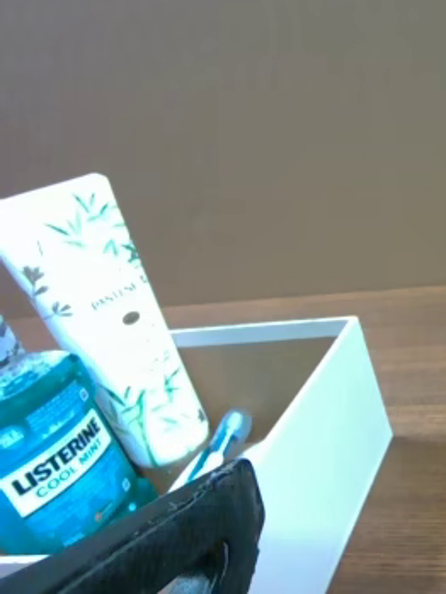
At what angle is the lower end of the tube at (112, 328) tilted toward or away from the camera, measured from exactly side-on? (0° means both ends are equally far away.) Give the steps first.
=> Ends: lower (175, 461); upper (42, 182)
Axis, upper to lower (right, down, forward): x=0.32, y=0.92, z=0.21
Result: away from the camera by 13°
